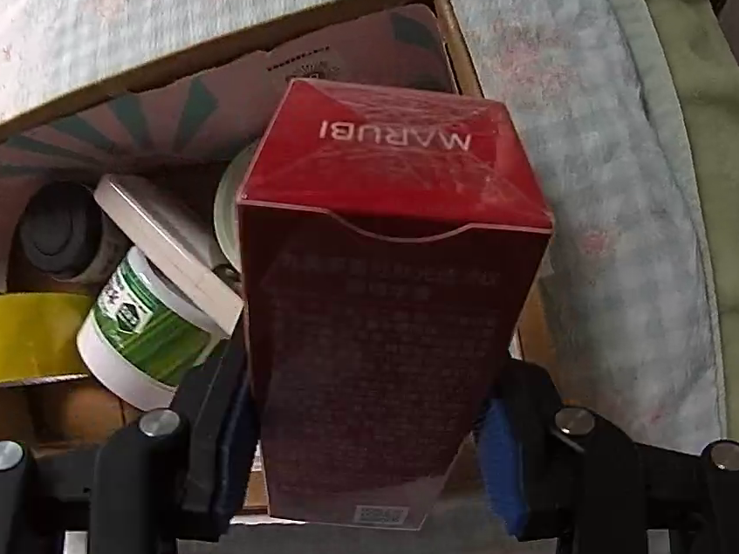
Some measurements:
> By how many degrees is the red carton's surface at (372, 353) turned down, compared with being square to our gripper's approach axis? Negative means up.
15
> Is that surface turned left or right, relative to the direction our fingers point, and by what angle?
left by 4 degrees
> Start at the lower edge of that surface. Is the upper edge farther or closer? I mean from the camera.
closer
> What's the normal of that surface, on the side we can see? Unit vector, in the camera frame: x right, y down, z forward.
(-0.05, 0.64, -0.77)
